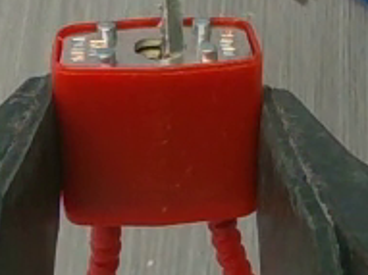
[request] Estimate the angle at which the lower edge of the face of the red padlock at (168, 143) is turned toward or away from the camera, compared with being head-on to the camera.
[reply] away by 29°
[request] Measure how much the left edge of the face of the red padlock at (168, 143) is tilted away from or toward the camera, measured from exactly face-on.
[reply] toward by 3°
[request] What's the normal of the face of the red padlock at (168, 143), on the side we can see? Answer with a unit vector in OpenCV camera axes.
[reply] [0.07, 0.47, -0.88]
